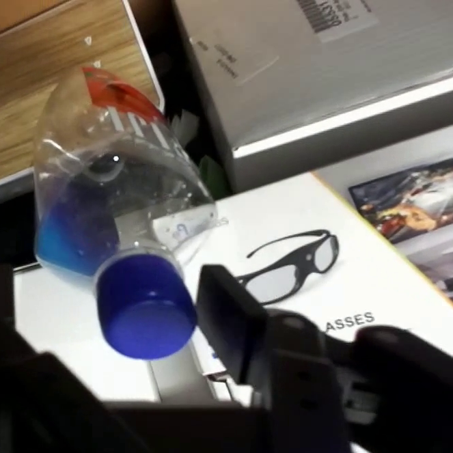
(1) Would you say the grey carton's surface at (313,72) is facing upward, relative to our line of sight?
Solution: Yes
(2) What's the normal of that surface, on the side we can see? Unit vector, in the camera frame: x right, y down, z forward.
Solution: x=-0.11, y=-0.40, z=-0.91
